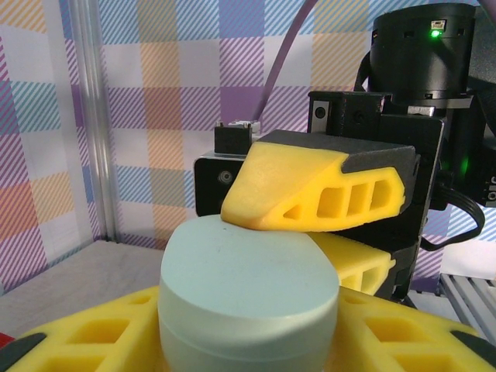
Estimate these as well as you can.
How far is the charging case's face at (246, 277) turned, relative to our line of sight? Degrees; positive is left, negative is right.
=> -8
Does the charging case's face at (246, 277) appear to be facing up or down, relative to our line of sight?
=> Up
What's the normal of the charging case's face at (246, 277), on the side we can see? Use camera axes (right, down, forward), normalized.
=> [0.08, -0.93, -0.36]
